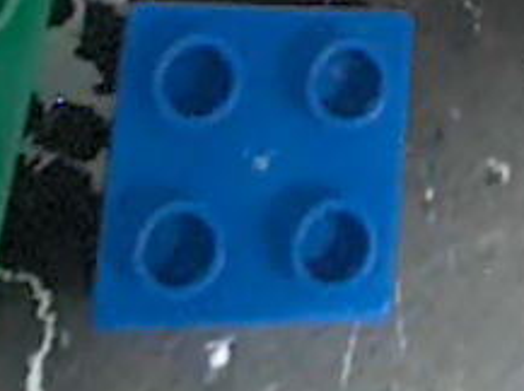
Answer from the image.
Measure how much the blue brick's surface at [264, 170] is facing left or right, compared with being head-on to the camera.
6° right

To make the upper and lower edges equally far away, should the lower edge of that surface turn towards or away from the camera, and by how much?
turn it 2° towards the camera

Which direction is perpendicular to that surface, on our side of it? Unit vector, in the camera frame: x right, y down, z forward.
x=0.10, y=0.05, z=-0.99

